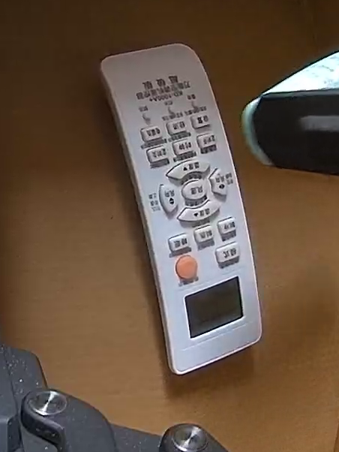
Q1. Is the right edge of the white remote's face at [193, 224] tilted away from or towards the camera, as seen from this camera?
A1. Away from the camera

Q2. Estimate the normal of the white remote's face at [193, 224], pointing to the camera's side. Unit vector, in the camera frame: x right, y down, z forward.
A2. x=0.42, y=0.01, z=-0.91

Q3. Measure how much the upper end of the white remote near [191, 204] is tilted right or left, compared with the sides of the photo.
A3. Left by 11°

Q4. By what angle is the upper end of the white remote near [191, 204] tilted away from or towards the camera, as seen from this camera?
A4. Towards the camera by 4°

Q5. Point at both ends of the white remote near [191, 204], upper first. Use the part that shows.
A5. [148, 43] and [213, 368]

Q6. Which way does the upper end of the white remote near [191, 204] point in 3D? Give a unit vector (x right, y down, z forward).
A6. x=-0.20, y=-0.97, z=-0.10

